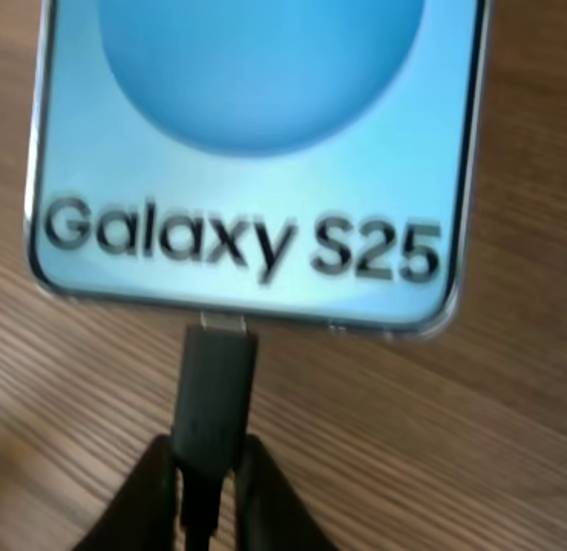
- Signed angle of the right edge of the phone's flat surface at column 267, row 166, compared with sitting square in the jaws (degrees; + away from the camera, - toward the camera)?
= -8
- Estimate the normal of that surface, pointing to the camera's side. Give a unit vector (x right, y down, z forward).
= (0.01, 0.02, -1.00)
